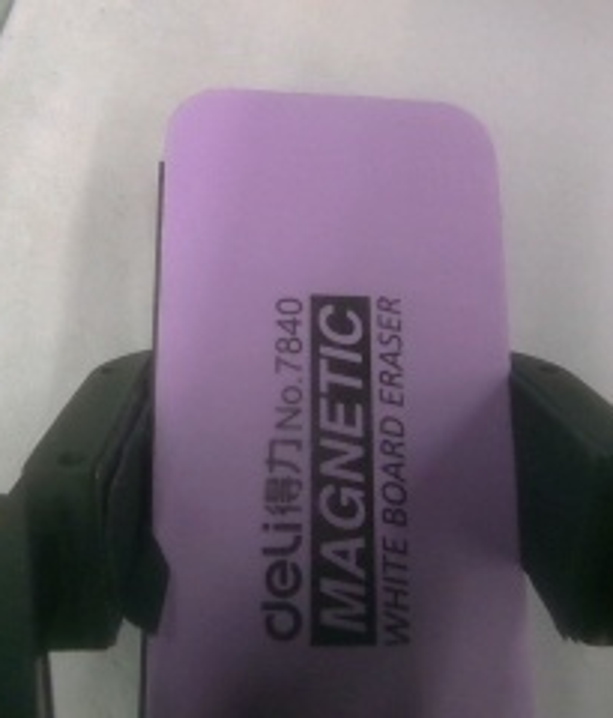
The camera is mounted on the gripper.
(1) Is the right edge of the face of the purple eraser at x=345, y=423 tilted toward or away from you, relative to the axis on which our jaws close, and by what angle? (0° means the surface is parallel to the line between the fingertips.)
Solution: Away by 6°
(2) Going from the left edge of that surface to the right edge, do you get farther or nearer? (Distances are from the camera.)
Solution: Farther
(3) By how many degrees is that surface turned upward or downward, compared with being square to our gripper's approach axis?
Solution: Up by 28°
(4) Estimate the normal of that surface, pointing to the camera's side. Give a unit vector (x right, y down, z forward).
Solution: x=0.17, y=-0.18, z=-0.97
